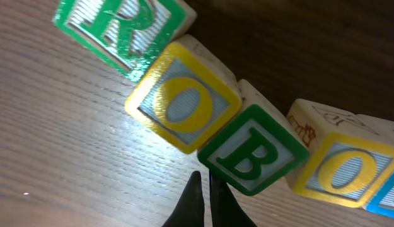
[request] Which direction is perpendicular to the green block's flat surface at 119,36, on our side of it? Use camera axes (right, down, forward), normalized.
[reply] [-0.07, 0.46, -0.88]
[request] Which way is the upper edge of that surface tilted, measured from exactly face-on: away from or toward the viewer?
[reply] Toward.
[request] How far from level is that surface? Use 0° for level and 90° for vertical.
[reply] 3 degrees.
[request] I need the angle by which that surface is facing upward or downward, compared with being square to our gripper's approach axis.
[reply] 3 degrees down.
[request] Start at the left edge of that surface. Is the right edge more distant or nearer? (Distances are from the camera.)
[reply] Nearer.
